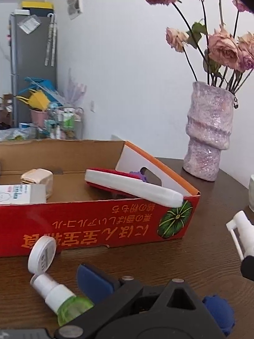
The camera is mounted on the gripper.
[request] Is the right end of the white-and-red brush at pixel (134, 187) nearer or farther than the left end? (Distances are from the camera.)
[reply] Nearer.
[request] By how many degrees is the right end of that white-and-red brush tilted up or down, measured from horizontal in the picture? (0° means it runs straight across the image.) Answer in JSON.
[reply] {"direction": "down", "degrees": 16}
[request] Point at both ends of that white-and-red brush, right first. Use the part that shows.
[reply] (183, 203) and (85, 174)
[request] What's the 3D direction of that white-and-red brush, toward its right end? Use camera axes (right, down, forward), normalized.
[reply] [0.53, 0.07, -0.84]
